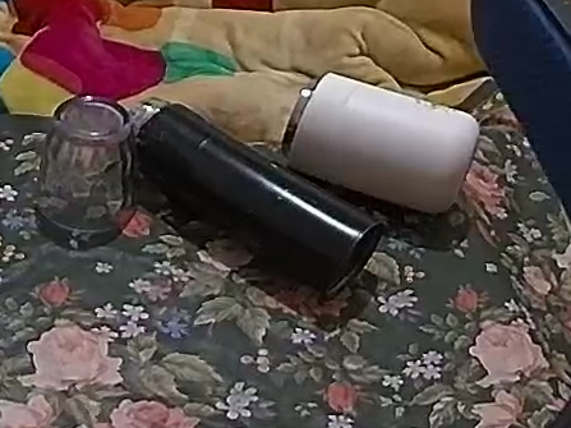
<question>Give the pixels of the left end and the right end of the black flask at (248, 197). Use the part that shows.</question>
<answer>(135, 118) and (363, 269)</answer>
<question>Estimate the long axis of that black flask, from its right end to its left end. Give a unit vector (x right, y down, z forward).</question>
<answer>x=-0.77, y=-0.54, z=0.34</answer>
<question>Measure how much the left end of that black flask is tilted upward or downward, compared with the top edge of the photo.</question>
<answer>33° up</answer>
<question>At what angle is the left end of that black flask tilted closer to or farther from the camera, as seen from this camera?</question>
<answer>24° farther</answer>
